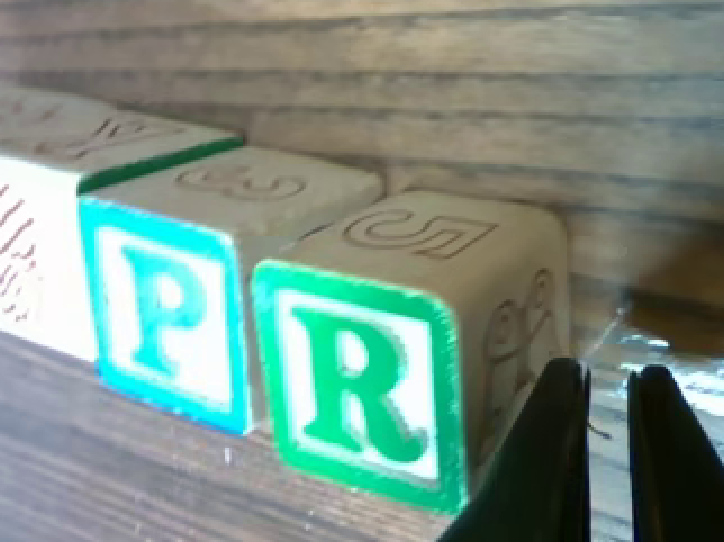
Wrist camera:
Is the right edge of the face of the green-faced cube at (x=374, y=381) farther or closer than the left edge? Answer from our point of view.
Closer.

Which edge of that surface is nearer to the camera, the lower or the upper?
Upper.

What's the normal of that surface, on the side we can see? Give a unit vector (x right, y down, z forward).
(-0.60, 0.36, -0.72)

